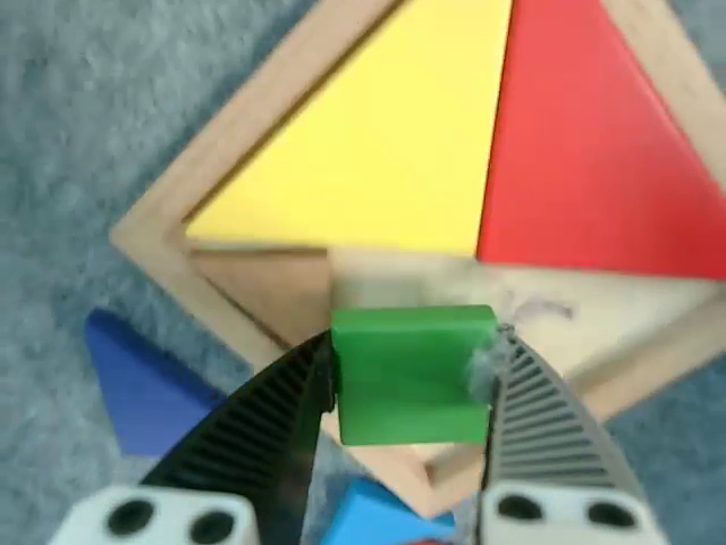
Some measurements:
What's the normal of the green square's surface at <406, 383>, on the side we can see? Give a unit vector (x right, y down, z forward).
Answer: x=-0.02, y=0.46, z=-0.89
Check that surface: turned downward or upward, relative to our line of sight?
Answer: Down.
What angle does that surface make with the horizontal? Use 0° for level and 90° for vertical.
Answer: 4°.
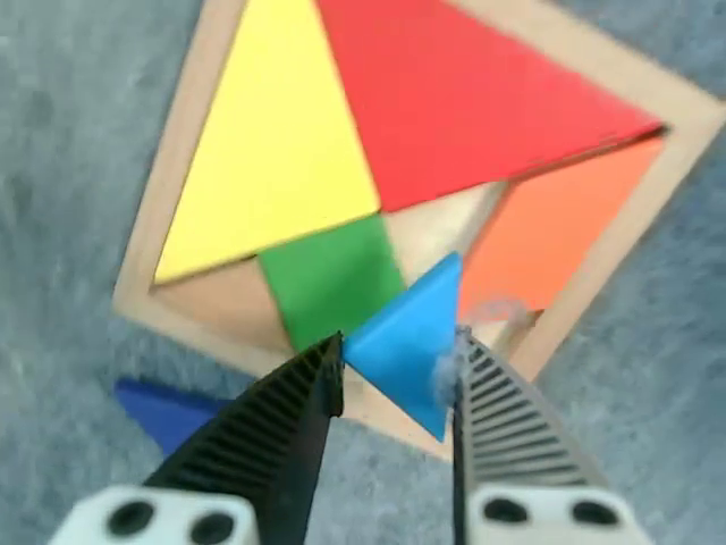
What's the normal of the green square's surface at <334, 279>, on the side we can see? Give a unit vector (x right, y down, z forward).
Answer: x=-0.09, y=0.36, z=-0.93
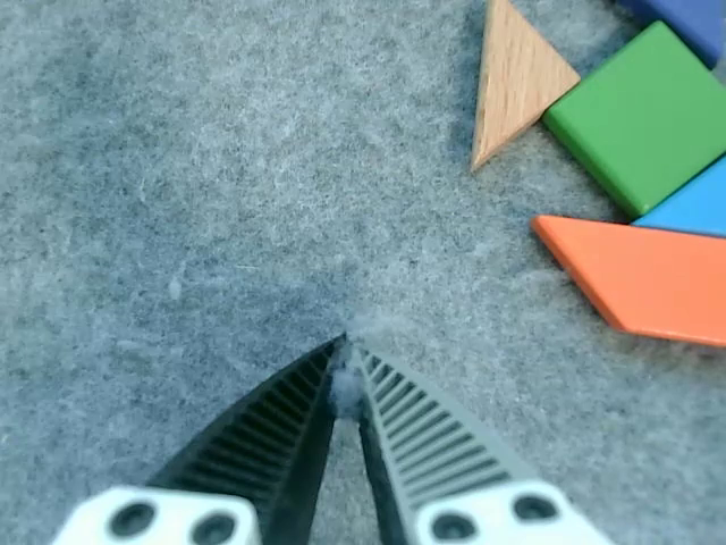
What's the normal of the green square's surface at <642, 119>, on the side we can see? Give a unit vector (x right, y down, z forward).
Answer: x=-0.13, y=-0.09, z=-0.99
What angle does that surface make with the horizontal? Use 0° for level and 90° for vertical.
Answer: 1°.
